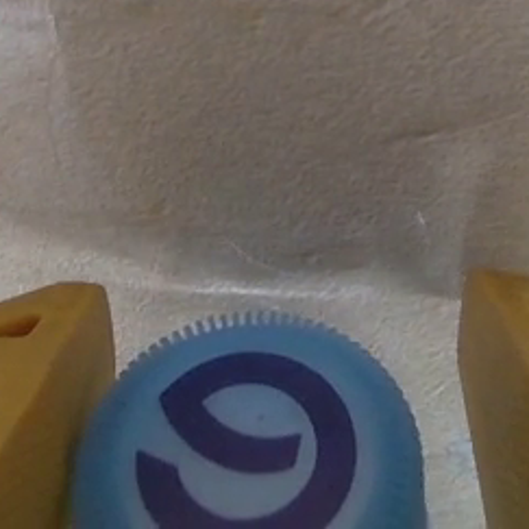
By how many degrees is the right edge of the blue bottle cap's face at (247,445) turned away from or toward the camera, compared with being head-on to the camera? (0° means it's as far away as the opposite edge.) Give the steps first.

Normal (right, down, forward): [-0.04, -0.63, -0.77]
Result: Toward the camera by 4 degrees

